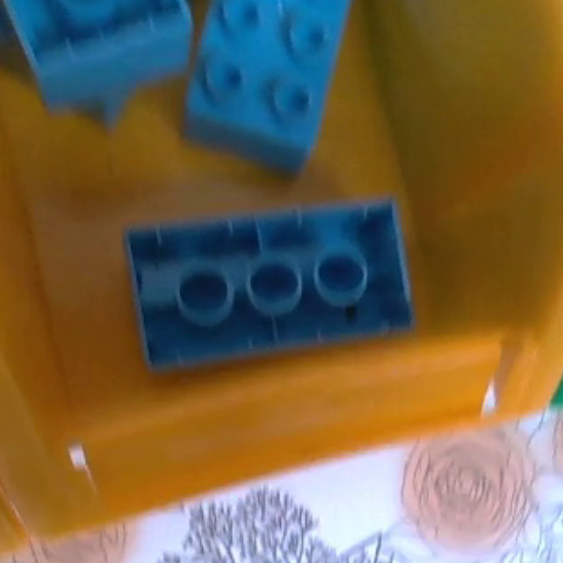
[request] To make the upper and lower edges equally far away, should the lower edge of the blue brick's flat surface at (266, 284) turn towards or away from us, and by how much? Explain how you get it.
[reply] Normal (right, down, forward): (0.15, -0.24, -0.96)
Result: Turn it 14° away from us.
